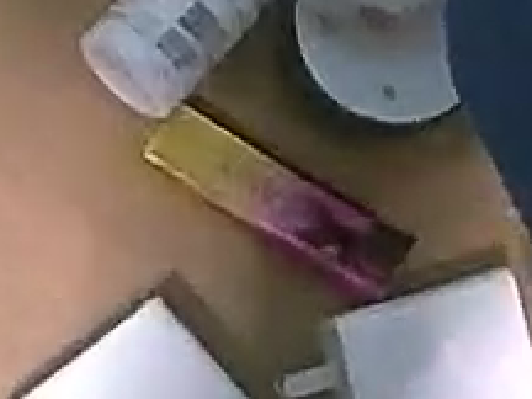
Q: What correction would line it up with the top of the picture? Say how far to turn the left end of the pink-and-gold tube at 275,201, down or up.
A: turn it 32 degrees down
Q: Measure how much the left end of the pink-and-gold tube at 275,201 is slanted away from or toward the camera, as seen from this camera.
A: 6 degrees toward
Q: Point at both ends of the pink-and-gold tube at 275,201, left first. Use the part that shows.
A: 155,125 and 396,275
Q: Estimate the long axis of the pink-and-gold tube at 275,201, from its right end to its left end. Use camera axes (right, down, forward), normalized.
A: x=-0.83, y=-0.55, z=-0.10
